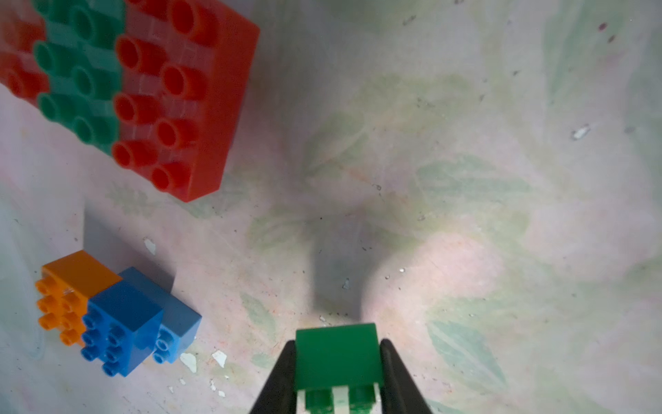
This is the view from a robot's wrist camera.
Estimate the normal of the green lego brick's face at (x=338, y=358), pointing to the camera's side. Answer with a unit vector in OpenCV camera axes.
x=-0.04, y=-0.63, z=-0.77
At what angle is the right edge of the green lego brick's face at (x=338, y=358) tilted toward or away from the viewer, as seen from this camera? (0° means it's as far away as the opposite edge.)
toward by 1 degree
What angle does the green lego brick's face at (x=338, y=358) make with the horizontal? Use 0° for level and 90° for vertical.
60 degrees
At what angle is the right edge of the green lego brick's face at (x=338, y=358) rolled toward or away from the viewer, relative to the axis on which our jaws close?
toward by 1 degree
